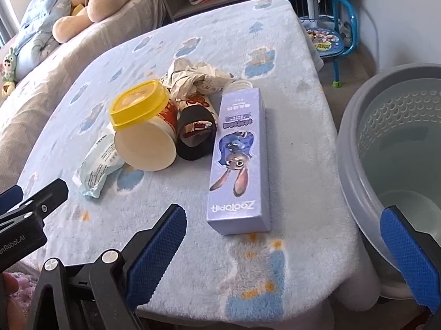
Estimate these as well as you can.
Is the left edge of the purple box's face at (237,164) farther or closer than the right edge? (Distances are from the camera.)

Farther

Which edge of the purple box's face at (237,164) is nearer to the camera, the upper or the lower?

The lower edge

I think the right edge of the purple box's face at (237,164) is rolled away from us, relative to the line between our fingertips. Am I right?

No

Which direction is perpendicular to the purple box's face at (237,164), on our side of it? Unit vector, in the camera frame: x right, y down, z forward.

[-0.34, -0.57, -0.75]

